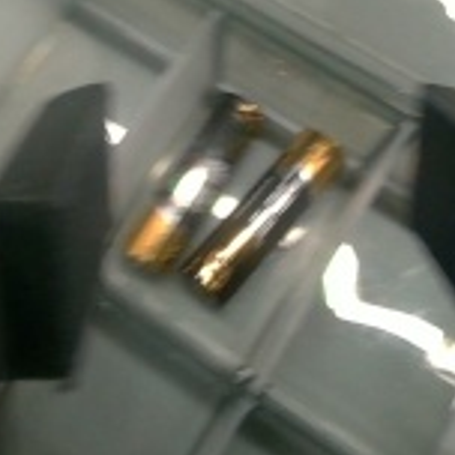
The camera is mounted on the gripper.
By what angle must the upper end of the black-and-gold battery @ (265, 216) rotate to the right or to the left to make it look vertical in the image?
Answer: turn it to the left by 39 deg
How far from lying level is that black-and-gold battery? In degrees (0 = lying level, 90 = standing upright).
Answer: 0 deg
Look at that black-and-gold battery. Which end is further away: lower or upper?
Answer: the upper end
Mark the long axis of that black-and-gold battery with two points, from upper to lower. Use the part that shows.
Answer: (328, 137) and (201, 296)
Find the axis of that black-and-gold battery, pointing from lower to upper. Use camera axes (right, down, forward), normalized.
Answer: [0.63, -0.76, 0.14]
